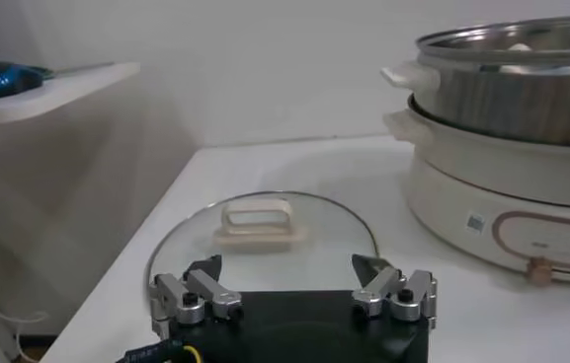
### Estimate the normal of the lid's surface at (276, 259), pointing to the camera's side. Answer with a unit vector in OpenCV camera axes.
[-0.09, -0.87, -0.49]

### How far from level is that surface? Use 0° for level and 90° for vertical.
1 degree

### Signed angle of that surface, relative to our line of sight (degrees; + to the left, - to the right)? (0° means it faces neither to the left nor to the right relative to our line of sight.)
8

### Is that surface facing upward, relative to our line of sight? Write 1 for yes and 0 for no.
1

